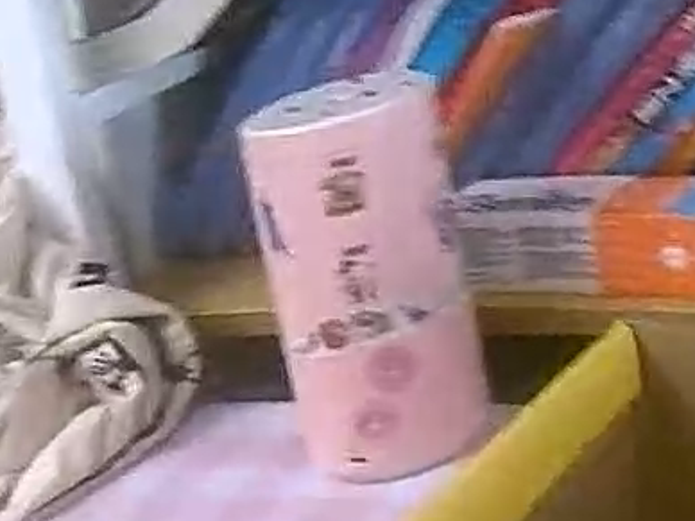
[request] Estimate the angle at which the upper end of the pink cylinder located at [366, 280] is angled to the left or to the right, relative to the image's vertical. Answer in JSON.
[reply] {"direction": "left", "degrees": 10}
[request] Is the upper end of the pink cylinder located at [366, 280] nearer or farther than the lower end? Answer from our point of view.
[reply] nearer
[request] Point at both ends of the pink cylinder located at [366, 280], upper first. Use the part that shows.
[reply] [335, 81] and [404, 478]
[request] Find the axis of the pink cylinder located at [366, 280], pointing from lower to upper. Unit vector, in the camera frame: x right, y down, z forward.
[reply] x=-0.21, y=-0.94, z=-0.29
